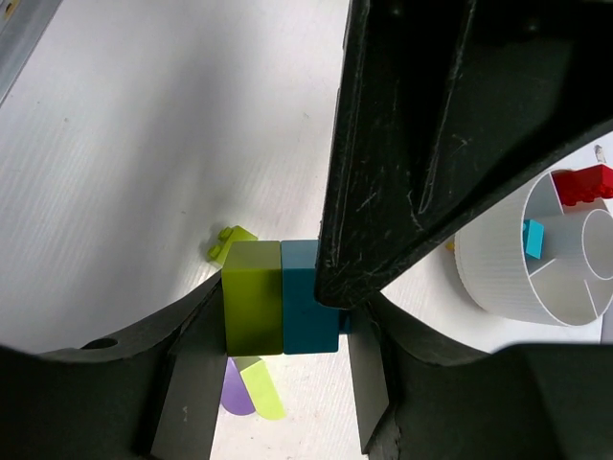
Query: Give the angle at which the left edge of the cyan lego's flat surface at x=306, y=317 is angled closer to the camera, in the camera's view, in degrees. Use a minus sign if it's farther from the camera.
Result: 4
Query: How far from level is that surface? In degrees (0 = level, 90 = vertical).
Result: 32°
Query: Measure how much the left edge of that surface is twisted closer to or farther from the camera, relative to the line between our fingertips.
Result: Closer by 3°
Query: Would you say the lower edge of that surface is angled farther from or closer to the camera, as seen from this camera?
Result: Farther
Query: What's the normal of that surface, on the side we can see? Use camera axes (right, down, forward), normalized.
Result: [0.05, 0.30, -0.95]
